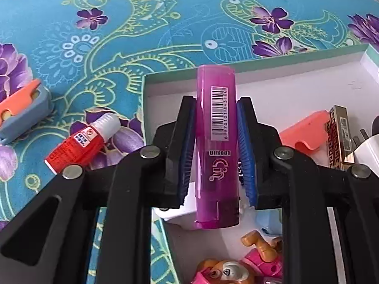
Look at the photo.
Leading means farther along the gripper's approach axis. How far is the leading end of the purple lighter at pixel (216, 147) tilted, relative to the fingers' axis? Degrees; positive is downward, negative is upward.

-44

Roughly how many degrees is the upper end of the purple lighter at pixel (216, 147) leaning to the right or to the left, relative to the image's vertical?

0°

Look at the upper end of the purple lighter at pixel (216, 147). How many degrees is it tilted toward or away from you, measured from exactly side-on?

6° away from me

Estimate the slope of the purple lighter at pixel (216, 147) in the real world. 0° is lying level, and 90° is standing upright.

19°

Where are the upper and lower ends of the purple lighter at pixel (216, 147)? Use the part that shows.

(216, 65) and (217, 228)

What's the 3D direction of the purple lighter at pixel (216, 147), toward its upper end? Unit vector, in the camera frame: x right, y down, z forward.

(0.03, -0.99, 0.12)

